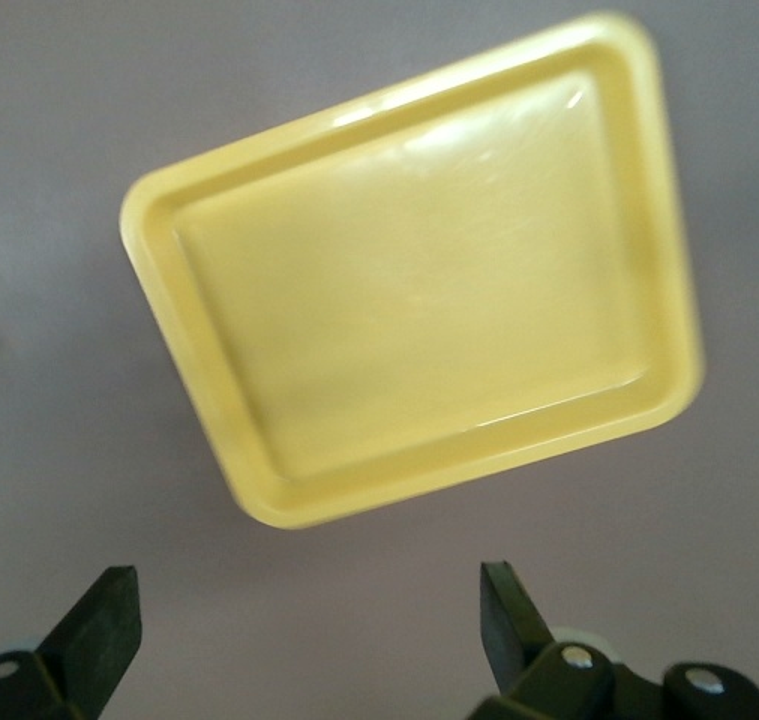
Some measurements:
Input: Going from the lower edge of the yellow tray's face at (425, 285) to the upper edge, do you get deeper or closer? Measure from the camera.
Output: closer
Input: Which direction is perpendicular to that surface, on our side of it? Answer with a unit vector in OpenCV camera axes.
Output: [0.03, 0.32, -0.95]
